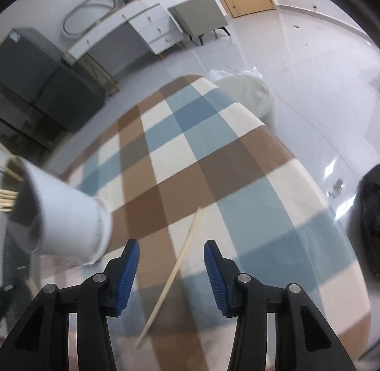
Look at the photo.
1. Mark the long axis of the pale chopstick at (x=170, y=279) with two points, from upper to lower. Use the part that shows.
(x=201, y=208) and (x=136, y=347)
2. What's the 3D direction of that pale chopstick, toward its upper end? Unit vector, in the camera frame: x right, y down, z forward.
[0.37, -0.89, 0.27]
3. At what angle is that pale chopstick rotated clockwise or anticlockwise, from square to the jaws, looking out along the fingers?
25° clockwise
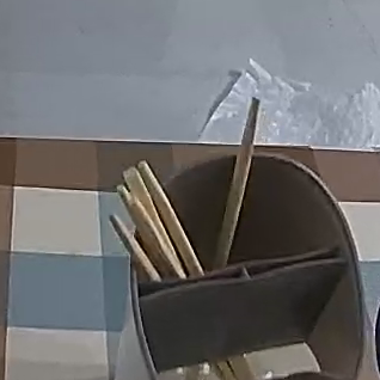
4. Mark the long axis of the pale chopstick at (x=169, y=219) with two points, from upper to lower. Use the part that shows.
(x=141, y=162) and (x=198, y=276)
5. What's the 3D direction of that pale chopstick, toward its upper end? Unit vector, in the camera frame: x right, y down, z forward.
[-0.33, -0.70, -0.63]
